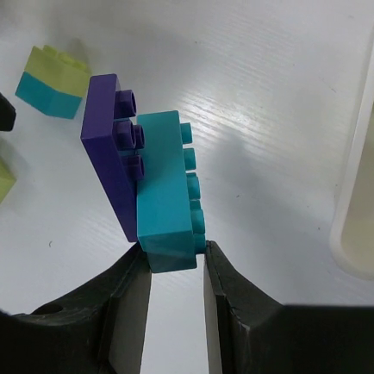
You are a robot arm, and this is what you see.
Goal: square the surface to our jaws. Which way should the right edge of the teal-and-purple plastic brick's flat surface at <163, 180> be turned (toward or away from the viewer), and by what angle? turn it away from the viewer by 1 degree
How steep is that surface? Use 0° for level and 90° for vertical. 46 degrees
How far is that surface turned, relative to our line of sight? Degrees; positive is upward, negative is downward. 40
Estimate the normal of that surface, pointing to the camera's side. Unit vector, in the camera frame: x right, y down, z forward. x=-0.04, y=-0.62, z=-0.78
